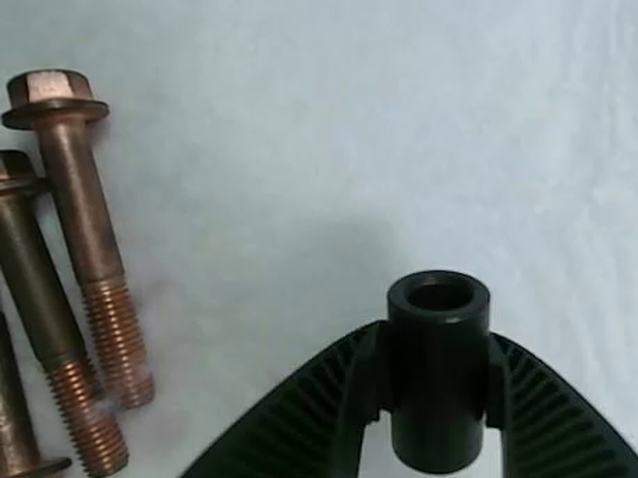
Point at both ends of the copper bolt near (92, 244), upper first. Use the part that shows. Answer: (46, 69) and (136, 407)
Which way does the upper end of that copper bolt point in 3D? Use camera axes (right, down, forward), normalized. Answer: [-0.22, -0.98, -0.03]
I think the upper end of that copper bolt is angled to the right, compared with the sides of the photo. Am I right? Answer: No
